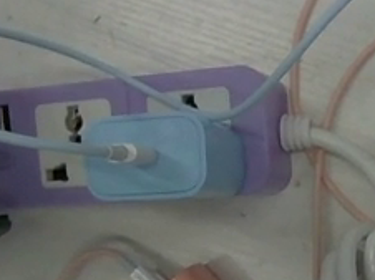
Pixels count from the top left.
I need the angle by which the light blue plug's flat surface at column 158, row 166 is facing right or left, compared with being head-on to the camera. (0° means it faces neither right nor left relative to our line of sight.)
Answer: 26 degrees left
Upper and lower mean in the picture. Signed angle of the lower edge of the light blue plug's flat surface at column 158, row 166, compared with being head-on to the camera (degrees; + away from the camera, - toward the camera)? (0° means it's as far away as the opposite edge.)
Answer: -2
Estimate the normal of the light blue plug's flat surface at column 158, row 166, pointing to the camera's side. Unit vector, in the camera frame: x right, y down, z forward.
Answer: [-0.40, -0.06, -0.91]
